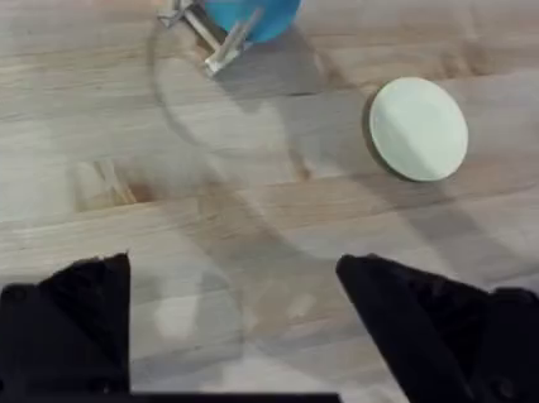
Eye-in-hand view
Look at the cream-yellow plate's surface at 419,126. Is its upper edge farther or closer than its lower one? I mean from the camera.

farther

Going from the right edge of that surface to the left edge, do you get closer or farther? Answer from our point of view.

closer

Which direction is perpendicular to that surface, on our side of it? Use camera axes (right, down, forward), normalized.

(0.42, -0.23, -0.88)

